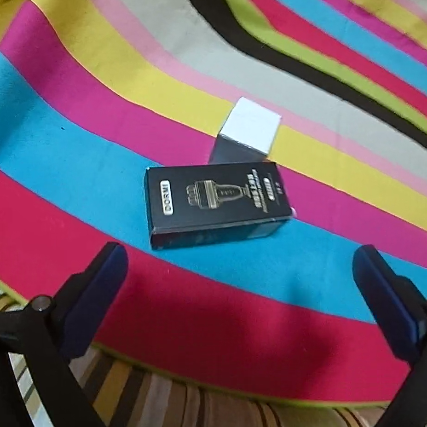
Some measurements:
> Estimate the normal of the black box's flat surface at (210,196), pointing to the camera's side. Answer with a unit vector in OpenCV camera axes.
(0.20, -0.35, -0.91)
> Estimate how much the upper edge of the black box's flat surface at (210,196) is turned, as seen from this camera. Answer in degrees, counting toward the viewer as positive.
-24
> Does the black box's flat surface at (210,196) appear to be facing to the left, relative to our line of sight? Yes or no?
No.
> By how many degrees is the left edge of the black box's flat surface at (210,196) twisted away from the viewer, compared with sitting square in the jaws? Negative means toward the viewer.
-16
